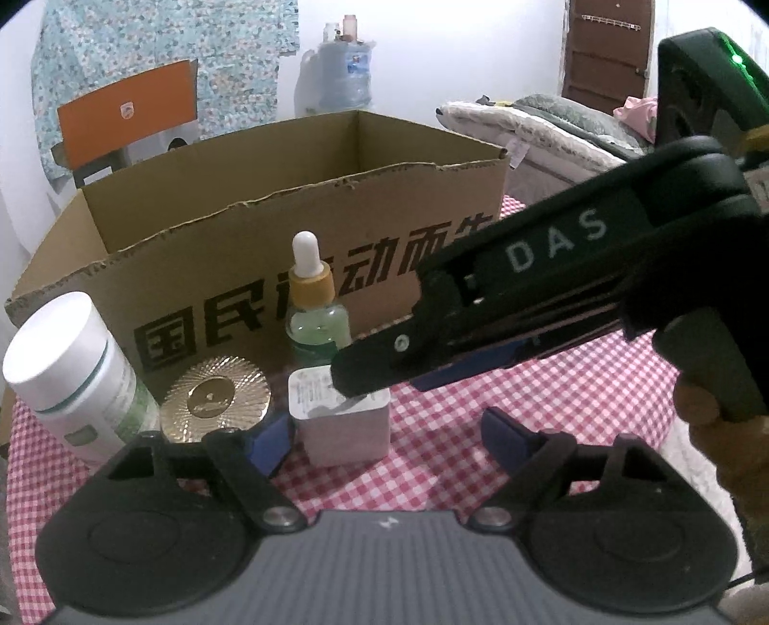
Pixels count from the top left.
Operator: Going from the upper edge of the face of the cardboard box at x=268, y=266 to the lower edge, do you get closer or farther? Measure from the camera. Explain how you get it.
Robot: Normal (right, down, forward): [0.52, 0.58, -0.63]
Result: farther
